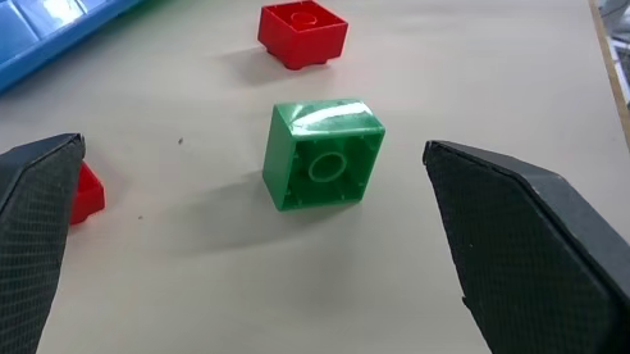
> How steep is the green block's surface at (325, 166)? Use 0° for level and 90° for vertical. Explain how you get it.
Normal (right, down, forward): [0.37, 0.66, -0.65]
Up: [0.18, -0.74, -0.65]
Result: 90°.
